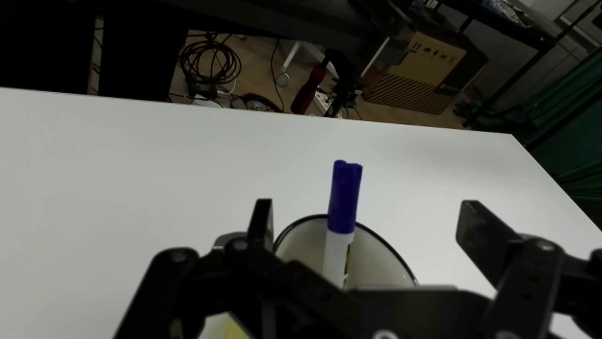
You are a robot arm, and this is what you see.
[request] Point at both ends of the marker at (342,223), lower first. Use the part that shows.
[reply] (334,287) and (349,161)
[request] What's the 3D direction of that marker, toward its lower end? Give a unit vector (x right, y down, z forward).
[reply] (-0.09, 0.98, 0.20)
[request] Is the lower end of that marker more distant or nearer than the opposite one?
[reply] more distant
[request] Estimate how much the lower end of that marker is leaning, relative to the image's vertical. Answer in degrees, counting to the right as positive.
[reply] -7
